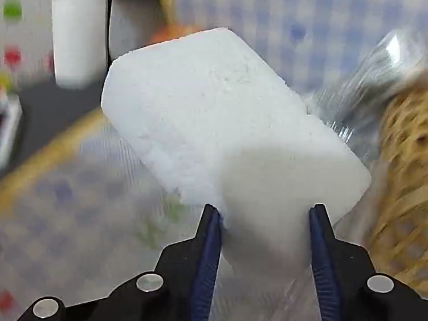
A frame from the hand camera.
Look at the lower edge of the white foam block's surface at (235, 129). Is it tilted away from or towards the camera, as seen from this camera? towards the camera
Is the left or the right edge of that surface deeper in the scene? the right edge
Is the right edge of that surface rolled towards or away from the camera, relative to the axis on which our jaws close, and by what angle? 22 degrees away from the camera
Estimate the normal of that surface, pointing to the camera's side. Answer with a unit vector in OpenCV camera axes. x=0.25, y=-0.42, z=-0.87
